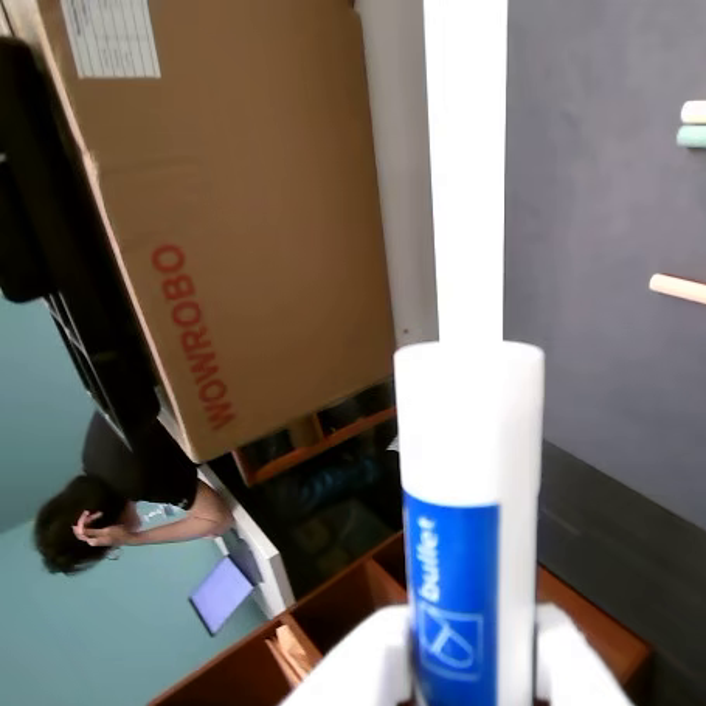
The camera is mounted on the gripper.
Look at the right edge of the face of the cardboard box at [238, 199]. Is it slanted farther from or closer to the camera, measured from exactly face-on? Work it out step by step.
Normal (right, down, forward): [0.53, 0.35, -0.77]
Result: Farther
